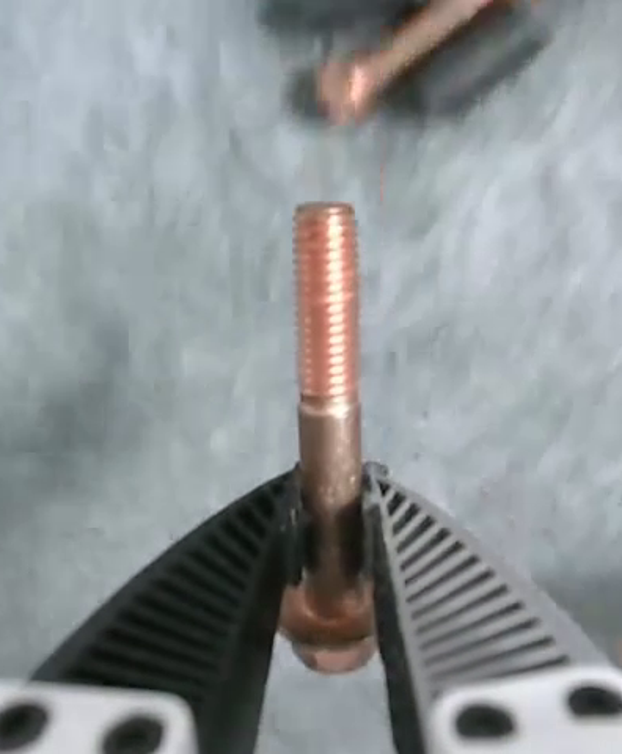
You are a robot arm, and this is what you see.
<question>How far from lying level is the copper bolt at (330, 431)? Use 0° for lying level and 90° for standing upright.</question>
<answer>9 degrees.</answer>
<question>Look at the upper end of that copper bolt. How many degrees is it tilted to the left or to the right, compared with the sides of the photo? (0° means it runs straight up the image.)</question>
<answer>2 degrees left.</answer>
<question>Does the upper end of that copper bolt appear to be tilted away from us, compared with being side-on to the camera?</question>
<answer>No.</answer>
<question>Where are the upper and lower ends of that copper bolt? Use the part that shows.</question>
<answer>(324, 203) and (337, 671)</answer>
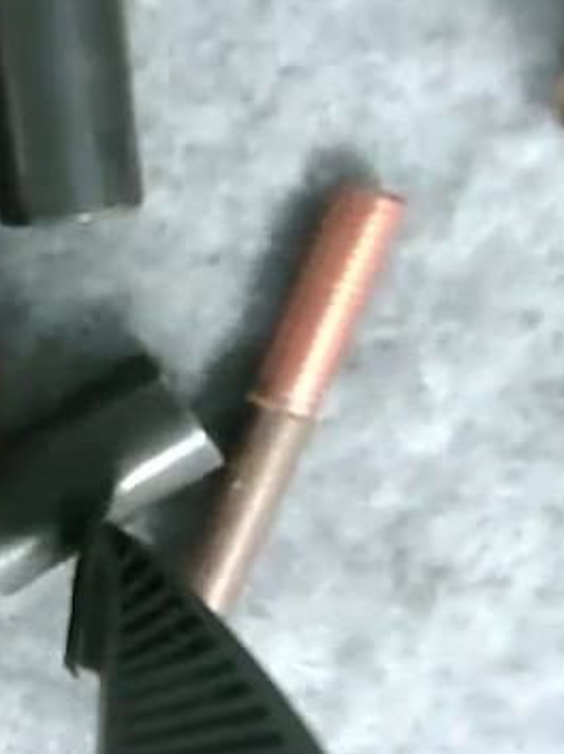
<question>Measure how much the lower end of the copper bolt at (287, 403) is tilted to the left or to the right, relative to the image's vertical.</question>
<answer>22 degrees left.</answer>
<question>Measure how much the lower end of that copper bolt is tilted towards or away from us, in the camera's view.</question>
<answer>11 degrees away.</answer>
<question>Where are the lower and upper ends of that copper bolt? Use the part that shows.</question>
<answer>(206, 607) and (373, 189)</answer>
